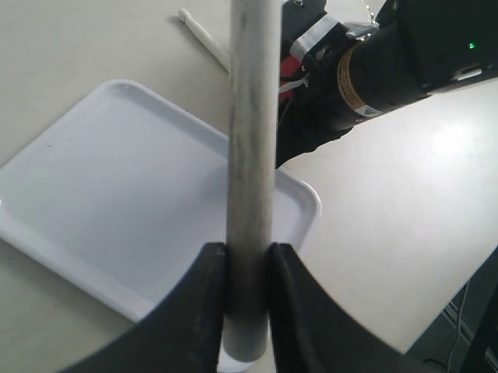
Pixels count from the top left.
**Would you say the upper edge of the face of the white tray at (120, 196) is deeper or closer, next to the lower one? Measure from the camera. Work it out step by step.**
Normal (right, down, forward): (0.24, -0.47, -0.85)
Result: Deeper.

